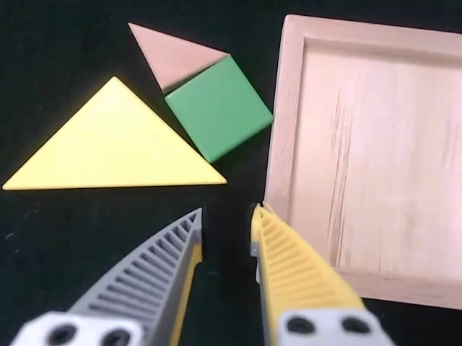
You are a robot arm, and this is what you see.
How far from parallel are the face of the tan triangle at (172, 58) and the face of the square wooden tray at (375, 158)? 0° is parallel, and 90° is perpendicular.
3°
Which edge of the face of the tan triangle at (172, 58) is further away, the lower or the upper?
the upper edge
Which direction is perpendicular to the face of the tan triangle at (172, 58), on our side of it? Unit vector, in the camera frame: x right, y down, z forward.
(-0.02, -0.18, -0.98)
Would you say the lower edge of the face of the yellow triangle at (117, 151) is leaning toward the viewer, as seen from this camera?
yep
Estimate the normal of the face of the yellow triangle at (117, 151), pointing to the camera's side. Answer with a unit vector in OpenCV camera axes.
(-0.01, -0.12, -0.99)
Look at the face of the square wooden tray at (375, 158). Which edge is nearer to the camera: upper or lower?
the lower edge
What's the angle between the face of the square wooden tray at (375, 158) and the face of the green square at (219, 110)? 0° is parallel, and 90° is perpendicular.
1°
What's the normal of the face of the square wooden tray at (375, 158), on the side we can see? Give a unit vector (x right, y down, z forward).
(0.00, -0.12, -0.99)
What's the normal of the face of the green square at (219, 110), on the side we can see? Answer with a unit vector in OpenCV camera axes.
(0.01, -0.12, -0.99)
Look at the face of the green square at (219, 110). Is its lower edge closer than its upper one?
yep
